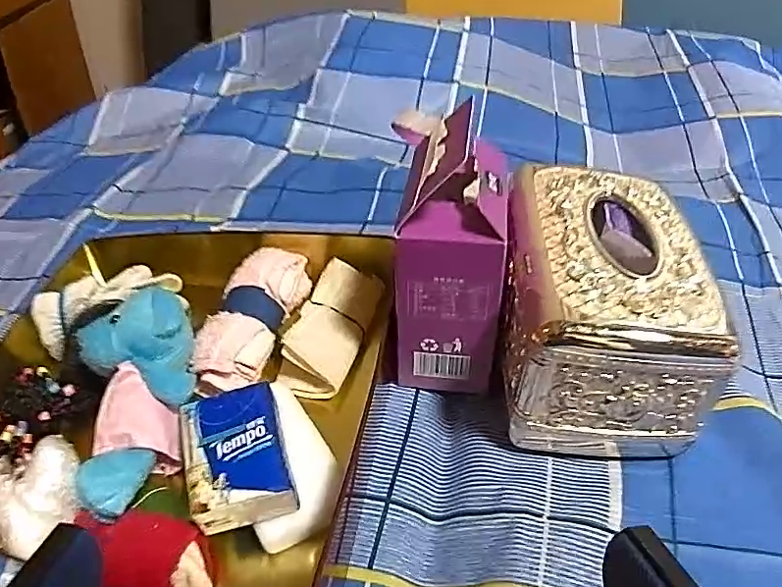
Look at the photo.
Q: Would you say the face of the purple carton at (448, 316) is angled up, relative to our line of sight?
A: no
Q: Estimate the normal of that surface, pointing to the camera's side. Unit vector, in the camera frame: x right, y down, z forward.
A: [-0.12, 0.62, -0.78]
